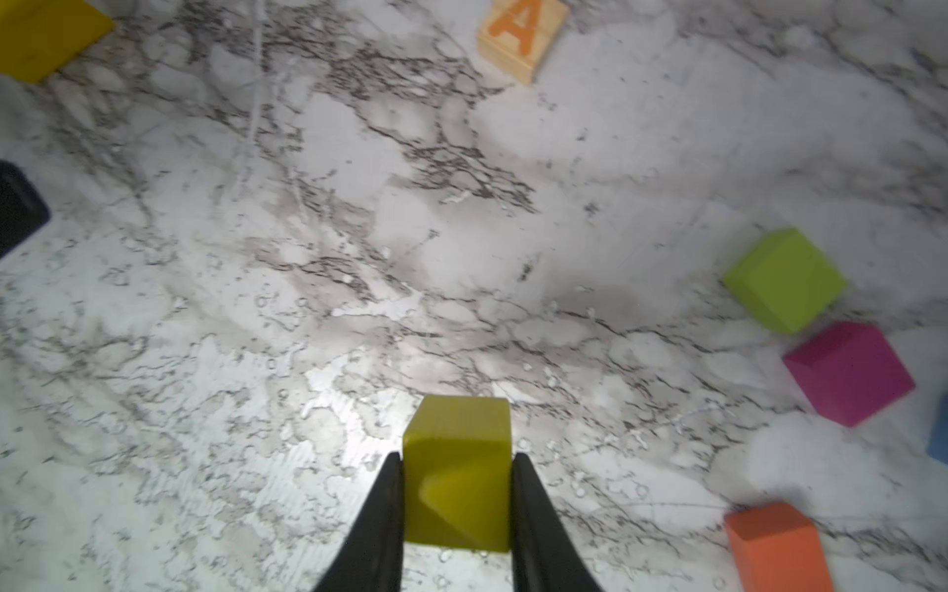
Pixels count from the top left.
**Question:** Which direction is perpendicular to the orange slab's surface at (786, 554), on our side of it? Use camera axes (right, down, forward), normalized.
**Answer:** x=-0.06, y=0.04, z=-1.00

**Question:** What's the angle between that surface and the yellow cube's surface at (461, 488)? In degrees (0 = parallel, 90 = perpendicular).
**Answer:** 4°

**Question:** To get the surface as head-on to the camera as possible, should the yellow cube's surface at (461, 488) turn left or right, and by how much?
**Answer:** turn it right by 2°

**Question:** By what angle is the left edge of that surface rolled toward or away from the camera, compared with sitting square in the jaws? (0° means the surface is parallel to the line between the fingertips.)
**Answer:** away by 3°

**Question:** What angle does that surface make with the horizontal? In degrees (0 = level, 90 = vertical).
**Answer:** 4°

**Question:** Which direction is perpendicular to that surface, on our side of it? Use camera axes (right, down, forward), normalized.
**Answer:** x=0.00, y=0.01, z=-1.00

